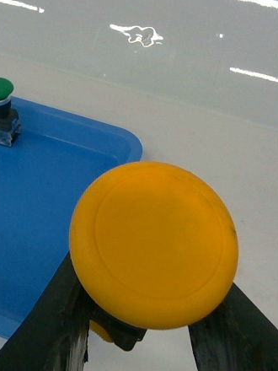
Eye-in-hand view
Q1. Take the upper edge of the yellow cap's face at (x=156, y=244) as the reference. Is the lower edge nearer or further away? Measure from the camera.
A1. Nearer

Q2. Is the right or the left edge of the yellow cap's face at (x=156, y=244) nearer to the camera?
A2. Left

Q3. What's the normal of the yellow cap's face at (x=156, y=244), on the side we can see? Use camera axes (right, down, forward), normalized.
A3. [0.14, -0.44, -0.89]

